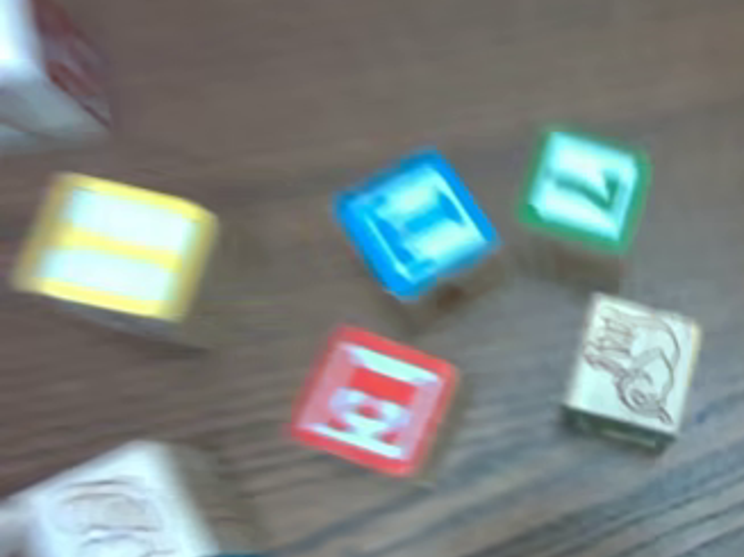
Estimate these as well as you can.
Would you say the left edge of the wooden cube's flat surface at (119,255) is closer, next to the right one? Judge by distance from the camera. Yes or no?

No

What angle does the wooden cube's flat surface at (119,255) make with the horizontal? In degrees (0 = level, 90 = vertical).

3°

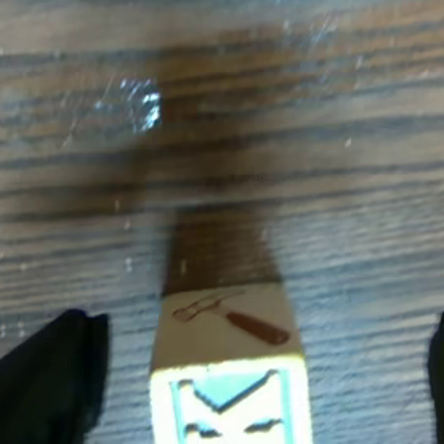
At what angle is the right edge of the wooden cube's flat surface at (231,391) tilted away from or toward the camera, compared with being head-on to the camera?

1° toward

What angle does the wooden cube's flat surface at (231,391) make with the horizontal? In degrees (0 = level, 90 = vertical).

6°

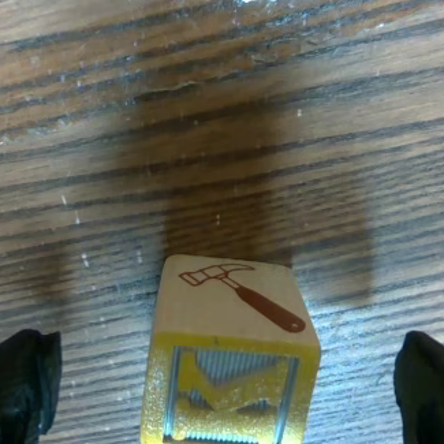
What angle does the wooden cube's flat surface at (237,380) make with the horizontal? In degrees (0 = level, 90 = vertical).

3°

